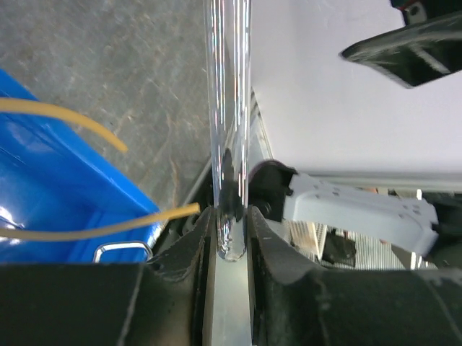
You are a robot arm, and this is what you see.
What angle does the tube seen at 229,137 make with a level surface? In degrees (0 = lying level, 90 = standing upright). 12 degrees
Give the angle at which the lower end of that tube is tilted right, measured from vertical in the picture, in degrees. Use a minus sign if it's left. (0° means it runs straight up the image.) 1
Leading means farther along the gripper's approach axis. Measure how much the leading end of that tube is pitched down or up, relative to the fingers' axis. 70 degrees up
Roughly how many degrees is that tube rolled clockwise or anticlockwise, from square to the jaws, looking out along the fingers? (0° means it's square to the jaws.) 0 degrees
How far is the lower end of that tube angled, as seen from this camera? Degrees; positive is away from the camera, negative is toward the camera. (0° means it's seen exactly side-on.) 28
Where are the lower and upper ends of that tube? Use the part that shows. 231,261 and 228,0
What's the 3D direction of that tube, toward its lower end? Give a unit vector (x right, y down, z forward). (0.01, 0.87, 0.50)
